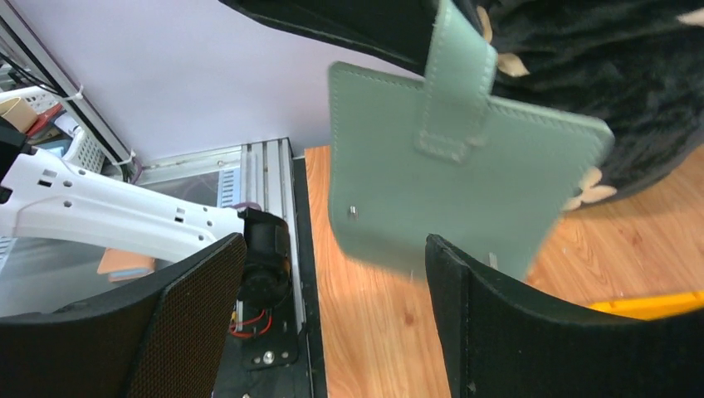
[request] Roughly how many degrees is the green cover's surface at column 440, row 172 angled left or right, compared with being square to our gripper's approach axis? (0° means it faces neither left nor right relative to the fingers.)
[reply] left by 29 deg
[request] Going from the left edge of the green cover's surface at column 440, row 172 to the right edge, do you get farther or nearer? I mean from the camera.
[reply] nearer
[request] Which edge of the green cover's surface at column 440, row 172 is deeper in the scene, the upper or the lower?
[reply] lower
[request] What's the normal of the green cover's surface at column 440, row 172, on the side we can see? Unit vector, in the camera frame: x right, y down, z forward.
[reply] (-0.48, 0.58, -0.66)
